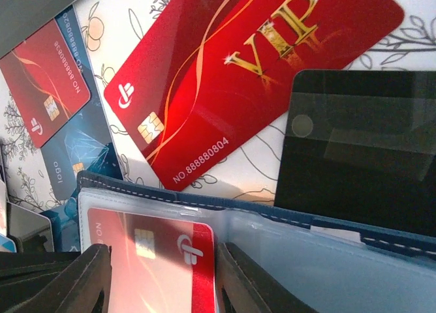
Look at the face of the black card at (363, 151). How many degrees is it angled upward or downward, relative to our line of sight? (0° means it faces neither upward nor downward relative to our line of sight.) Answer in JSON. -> {"direction": "down", "degrees": 9}
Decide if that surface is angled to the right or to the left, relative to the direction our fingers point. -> left
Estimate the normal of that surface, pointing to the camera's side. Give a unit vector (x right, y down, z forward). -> x=-0.37, y=0.17, z=-0.91
